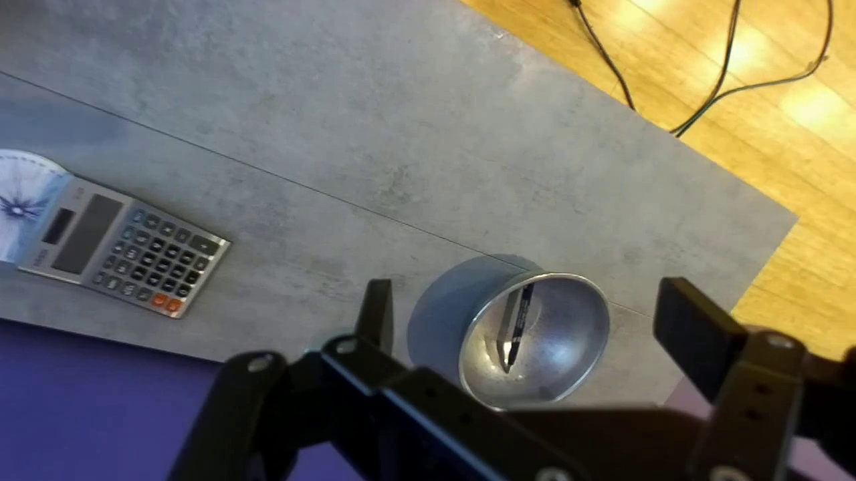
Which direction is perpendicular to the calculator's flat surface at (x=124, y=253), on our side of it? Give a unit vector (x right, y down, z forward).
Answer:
[0.43, 0.42, -0.80]
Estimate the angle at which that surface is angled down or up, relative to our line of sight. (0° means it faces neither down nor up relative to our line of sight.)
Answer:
Down by 26°.
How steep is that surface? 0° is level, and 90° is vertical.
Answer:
10°.
